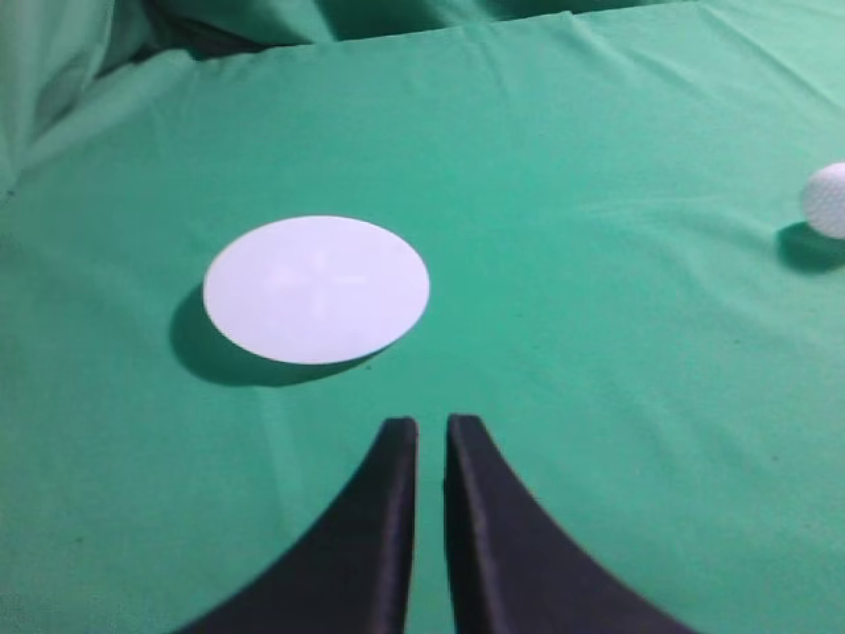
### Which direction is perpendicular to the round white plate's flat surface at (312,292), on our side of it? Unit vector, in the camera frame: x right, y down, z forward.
x=0.02, y=-0.72, z=-0.69

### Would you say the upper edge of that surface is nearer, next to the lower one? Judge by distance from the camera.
no

